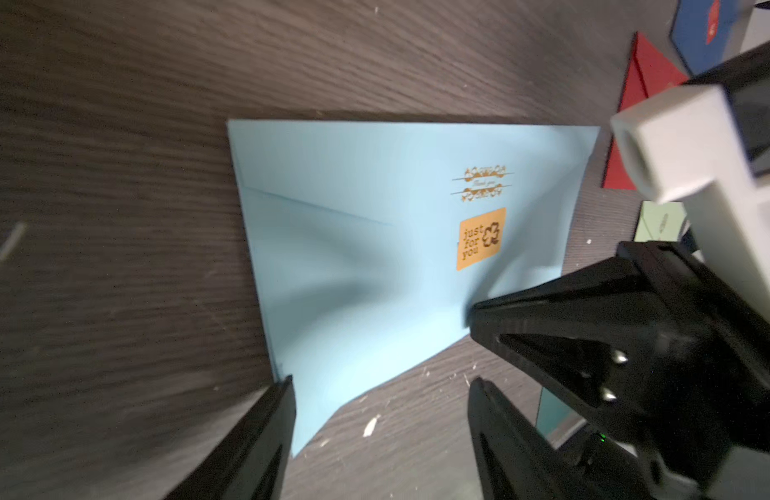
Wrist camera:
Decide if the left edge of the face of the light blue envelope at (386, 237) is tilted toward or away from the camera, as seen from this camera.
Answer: toward the camera
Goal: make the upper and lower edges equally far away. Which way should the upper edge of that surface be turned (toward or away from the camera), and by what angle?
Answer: turn it 15° away from the camera
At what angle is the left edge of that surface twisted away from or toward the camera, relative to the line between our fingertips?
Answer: 33° toward the camera
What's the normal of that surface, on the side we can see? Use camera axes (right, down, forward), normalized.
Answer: x=0.57, y=0.24, z=-0.79
